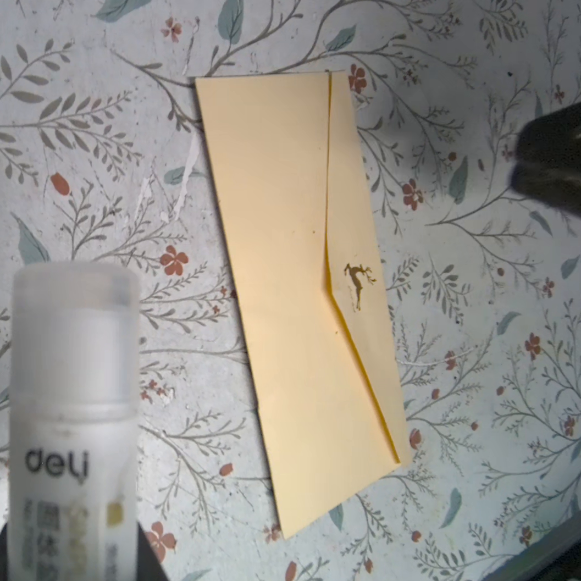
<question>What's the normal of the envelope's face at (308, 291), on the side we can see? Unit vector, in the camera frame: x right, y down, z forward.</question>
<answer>[0.75, -0.09, -0.66]</answer>
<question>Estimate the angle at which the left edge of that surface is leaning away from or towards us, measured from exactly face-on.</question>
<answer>towards by 51°</answer>
